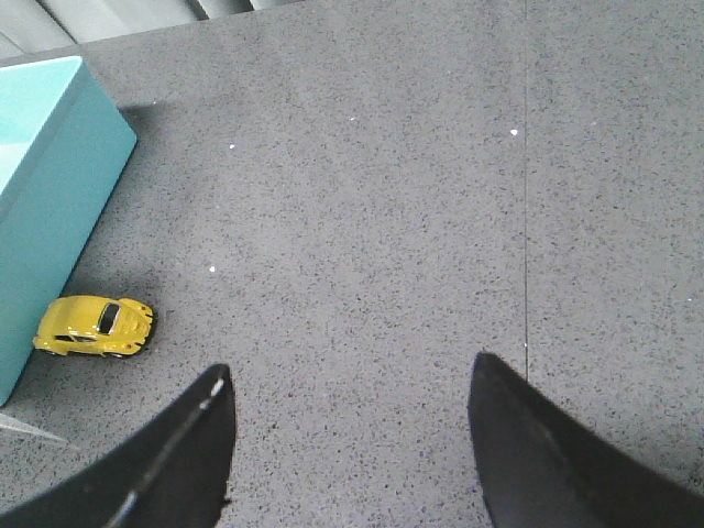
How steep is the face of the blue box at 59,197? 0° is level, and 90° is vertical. 85°
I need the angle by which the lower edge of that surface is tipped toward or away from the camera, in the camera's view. 2° away from the camera
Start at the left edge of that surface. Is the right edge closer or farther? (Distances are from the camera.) farther
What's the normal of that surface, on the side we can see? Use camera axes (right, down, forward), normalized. [0.96, 0.07, -0.27]
